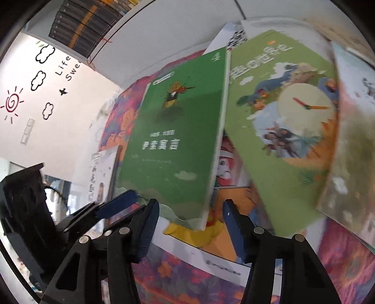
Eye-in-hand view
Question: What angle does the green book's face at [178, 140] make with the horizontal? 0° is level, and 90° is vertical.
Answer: 1°

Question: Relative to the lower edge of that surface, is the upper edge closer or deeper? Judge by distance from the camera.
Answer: deeper

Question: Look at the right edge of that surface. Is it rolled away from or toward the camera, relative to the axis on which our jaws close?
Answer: toward

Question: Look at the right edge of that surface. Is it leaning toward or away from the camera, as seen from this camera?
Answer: toward

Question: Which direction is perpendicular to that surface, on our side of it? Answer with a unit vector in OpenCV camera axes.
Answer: x=-0.58, y=-0.31, z=-0.75

